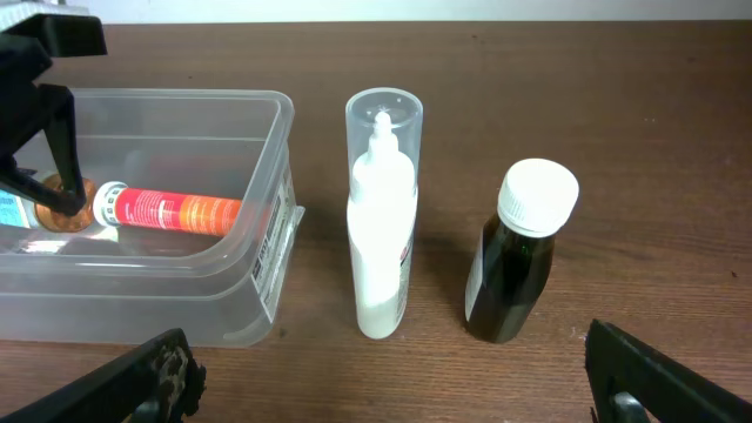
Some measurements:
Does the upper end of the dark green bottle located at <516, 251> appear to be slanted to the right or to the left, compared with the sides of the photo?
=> to the right
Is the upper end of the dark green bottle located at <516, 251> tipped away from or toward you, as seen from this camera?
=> toward me
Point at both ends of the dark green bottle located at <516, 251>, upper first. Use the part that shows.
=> <546, 160> and <486, 341>
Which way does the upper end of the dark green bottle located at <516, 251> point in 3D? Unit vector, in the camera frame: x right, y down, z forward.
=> x=0.01, y=-0.79, z=-0.62
